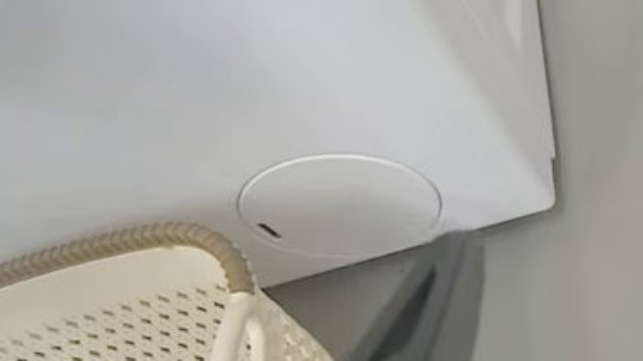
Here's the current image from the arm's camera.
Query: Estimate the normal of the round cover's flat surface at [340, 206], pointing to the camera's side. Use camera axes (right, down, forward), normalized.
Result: (-0.04, 0.83, -0.55)
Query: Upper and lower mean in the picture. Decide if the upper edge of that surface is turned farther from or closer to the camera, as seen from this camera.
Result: closer
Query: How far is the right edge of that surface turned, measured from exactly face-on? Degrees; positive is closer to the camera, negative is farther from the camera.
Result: 3
